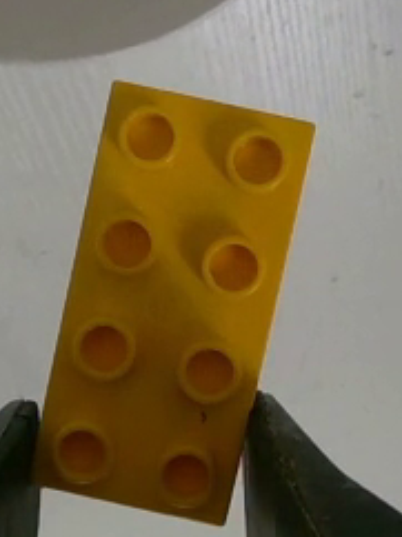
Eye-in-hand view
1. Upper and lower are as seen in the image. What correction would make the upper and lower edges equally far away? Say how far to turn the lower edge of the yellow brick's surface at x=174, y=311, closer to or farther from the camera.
turn it 3 degrees closer to the camera
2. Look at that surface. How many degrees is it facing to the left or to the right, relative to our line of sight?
2 degrees left
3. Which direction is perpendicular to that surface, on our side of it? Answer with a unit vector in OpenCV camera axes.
(-0.01, 0.01, -1.00)
